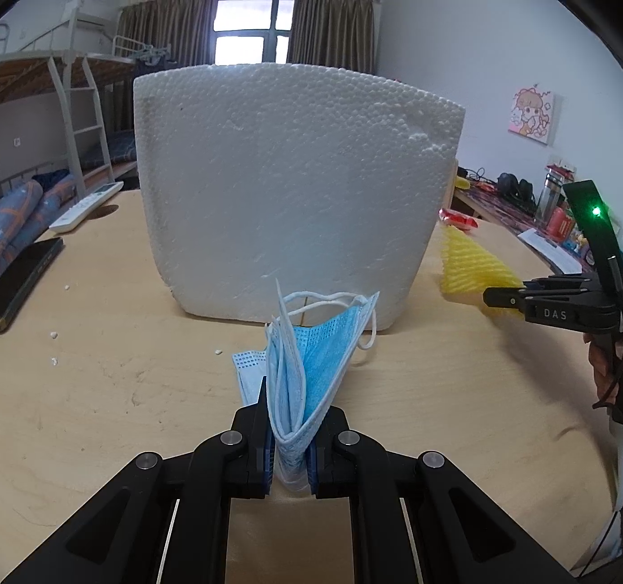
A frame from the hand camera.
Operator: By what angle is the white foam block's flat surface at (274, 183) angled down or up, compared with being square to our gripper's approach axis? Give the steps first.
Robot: Normal (right, down, forward): (0.03, 0.61, -0.79)
Fingers: (-0.09, -0.19, 0.98)
Result: 27° down
